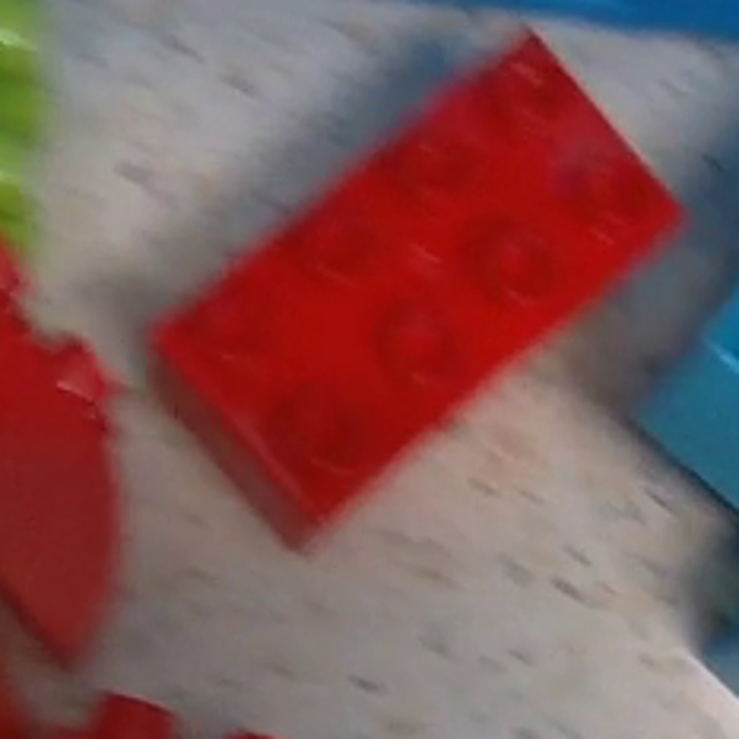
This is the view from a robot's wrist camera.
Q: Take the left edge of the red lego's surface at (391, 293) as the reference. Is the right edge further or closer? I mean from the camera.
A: Further
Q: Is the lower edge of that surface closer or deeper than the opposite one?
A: Closer
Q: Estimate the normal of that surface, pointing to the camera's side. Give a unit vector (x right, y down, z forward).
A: [0.16, -0.33, -0.93]
